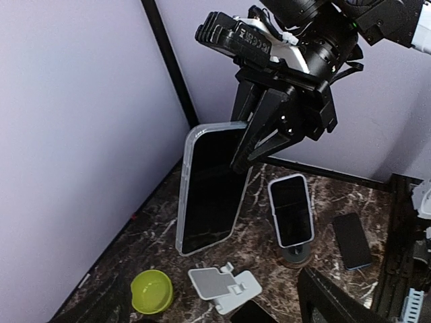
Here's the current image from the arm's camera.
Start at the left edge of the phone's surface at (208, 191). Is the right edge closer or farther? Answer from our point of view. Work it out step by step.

Normal (right, down, forward): (0.56, 0.45, -0.69)
Result: Farther.

